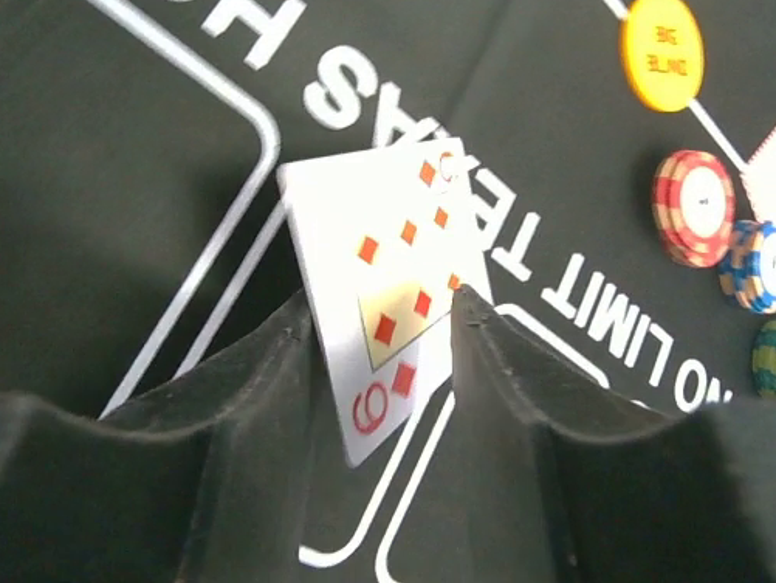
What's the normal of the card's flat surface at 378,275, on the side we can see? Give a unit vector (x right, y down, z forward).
(0.80, -0.02, -0.59)
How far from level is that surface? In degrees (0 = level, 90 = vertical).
22°.
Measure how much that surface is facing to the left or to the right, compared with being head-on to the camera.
53° right.
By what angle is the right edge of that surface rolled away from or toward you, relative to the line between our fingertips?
54° away.
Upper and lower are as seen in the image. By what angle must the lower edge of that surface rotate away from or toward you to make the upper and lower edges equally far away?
Turn it 3° away from me.
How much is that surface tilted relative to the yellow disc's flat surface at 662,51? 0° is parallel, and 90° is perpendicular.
24°.
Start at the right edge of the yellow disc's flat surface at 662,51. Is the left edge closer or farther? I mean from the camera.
Closer.
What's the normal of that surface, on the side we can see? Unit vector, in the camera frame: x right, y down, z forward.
(0.50, 0.07, -0.86)
